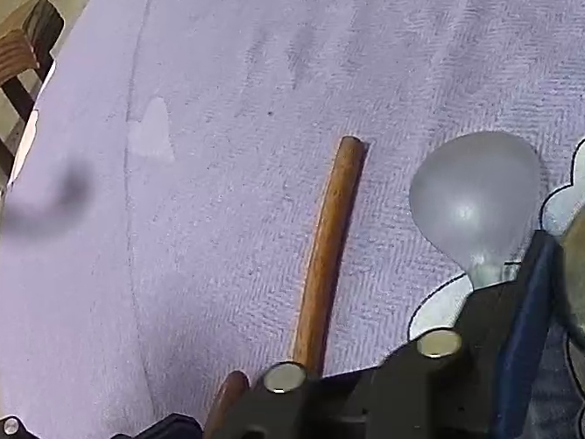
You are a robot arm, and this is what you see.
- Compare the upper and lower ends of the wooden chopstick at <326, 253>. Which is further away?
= upper
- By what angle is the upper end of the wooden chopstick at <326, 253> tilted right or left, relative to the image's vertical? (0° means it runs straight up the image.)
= right by 12 degrees
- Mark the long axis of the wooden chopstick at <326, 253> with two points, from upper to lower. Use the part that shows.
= <355, 137> and <306, 370>
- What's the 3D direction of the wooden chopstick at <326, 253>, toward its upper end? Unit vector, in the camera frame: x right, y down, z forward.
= [0.28, -0.92, 0.26]
